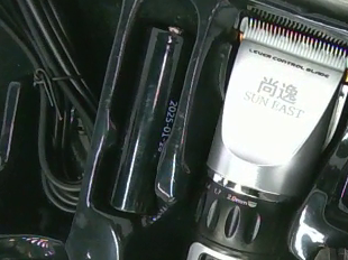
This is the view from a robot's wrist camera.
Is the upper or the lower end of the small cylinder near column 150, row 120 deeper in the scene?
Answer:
lower
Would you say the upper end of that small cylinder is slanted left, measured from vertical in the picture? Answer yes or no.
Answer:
no
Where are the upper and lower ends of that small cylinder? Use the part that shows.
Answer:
column 172, row 27 and column 128, row 212
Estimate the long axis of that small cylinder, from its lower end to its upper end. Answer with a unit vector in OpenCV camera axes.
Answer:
[0.25, -0.95, -0.16]
